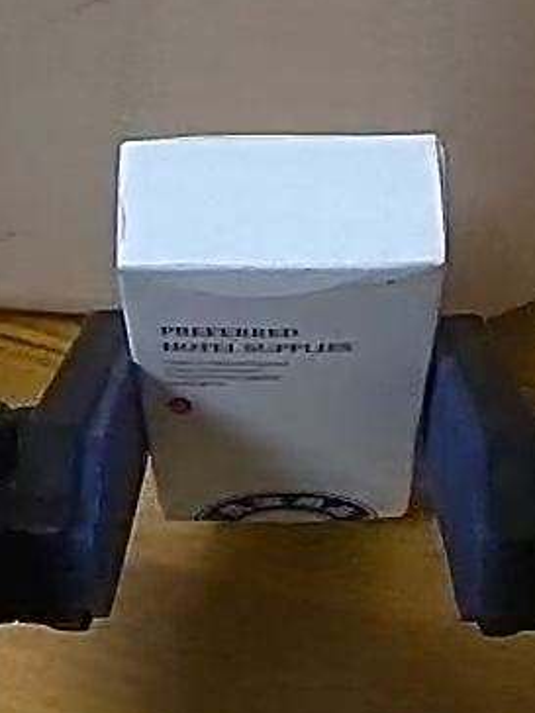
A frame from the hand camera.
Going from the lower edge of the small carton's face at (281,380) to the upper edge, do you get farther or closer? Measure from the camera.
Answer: closer
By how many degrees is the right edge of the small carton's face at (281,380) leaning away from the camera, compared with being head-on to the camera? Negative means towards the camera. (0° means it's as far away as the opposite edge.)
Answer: 1
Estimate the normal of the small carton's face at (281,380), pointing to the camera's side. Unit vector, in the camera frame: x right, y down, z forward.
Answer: [0.00, 0.80, -0.60]
